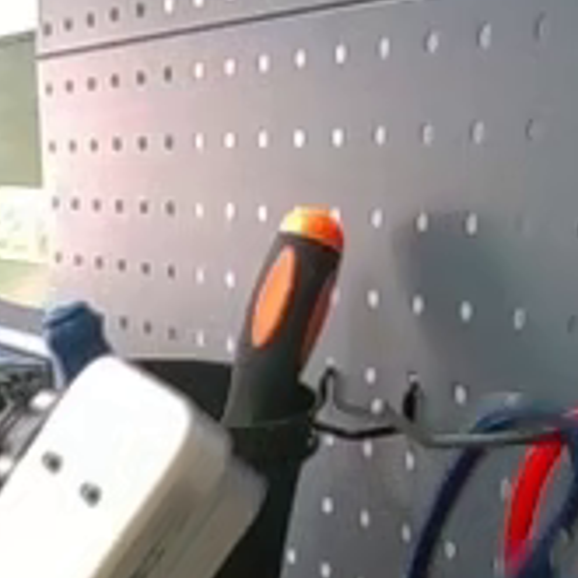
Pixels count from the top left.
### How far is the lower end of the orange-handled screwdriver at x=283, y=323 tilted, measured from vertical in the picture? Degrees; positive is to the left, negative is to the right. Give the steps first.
Ends: lower x=248, y=432; upper x=320, y=209
Result: 18

